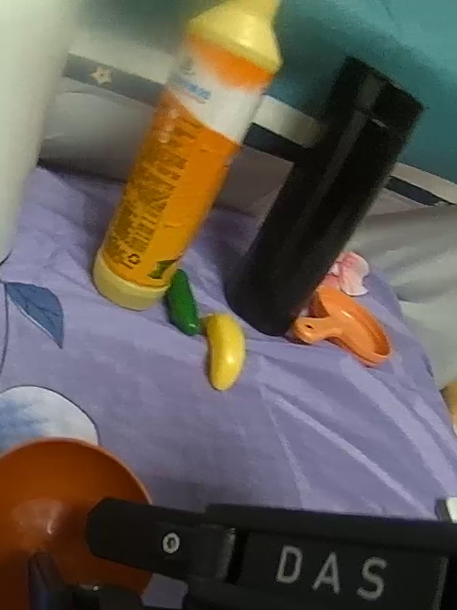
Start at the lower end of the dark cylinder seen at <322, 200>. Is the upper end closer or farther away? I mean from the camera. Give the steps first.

Ends: upper <381, 74>; lower <251, 325>
Axis, lower to upper (right, down, forward): x=0.45, y=-0.76, z=-0.47
Result: Closer.

